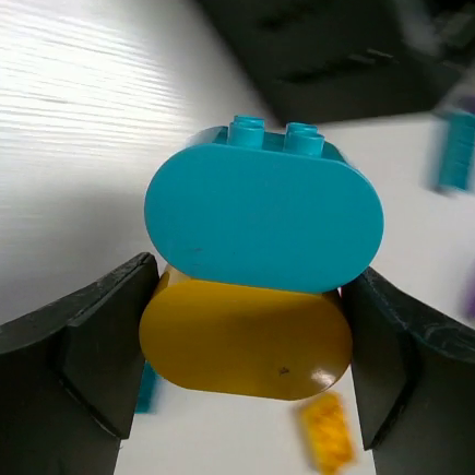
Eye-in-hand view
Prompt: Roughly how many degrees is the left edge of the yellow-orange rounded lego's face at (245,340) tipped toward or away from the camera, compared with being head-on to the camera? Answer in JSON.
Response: {"direction": "away", "degrees": 3}

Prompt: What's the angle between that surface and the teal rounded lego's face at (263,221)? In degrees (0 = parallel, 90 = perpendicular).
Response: 1°

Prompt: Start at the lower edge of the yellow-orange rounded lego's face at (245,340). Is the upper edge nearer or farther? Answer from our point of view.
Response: Nearer

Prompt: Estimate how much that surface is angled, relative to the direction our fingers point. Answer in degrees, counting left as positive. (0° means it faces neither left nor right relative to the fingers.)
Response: 0

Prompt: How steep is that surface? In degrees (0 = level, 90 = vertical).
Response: 32°

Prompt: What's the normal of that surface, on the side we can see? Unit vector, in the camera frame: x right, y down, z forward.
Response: [-0.07, 0.34, -0.94]

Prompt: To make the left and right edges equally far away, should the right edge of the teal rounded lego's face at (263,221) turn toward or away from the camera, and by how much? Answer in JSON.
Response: {"turn": "none", "degrees": 0}

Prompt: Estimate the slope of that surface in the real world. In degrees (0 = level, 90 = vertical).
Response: 32°

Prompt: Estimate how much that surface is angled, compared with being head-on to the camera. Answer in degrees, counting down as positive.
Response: 19

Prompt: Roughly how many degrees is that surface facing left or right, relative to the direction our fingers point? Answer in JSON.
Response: {"direction": "right", "degrees": 1}

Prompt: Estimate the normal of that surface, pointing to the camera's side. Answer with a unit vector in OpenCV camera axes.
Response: [-0.06, 0.35, -0.93]

